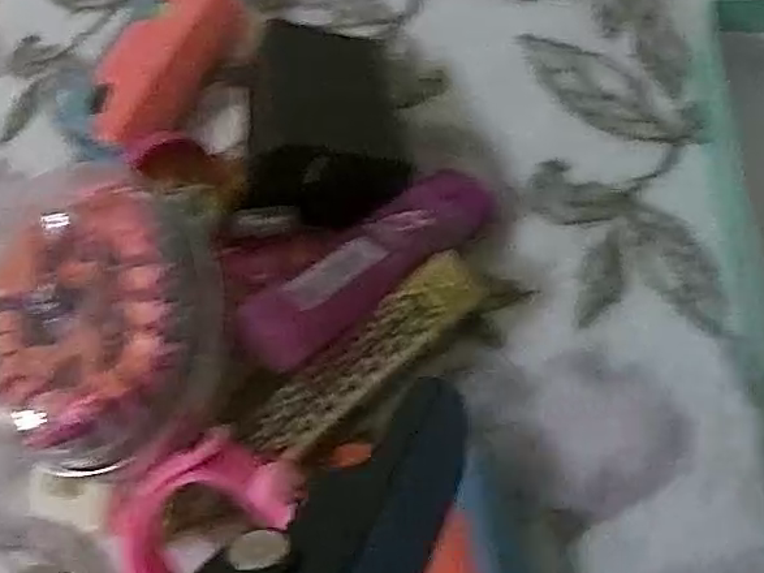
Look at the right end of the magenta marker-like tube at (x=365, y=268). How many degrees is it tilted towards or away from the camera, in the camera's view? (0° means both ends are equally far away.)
Away by 30°.
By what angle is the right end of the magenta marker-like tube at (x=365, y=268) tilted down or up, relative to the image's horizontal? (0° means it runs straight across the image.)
Up by 38°.
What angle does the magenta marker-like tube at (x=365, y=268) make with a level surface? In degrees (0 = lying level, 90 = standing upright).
21°.
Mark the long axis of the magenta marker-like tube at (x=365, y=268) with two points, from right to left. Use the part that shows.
(x=480, y=179) and (x=253, y=359)
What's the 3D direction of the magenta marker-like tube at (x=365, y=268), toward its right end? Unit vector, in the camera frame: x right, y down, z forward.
x=0.68, y=-0.55, z=0.49
